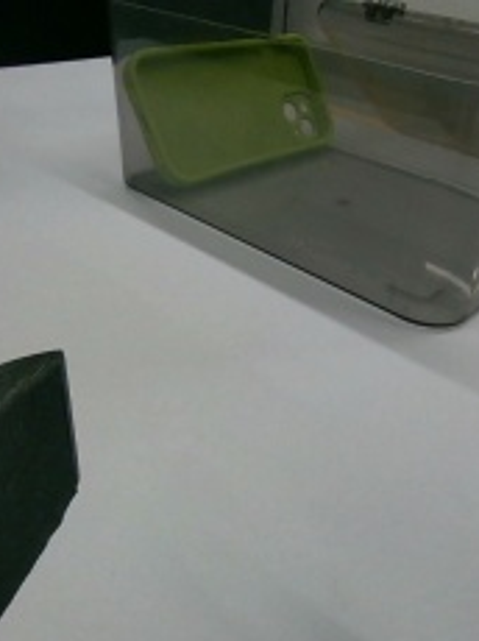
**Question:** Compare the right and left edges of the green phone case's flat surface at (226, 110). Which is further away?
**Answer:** the left edge

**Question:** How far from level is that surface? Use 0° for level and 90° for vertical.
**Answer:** 89 degrees

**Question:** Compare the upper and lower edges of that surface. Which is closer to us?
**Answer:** the upper edge

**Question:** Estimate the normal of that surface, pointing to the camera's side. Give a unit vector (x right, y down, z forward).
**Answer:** (-0.72, 0.39, -0.57)

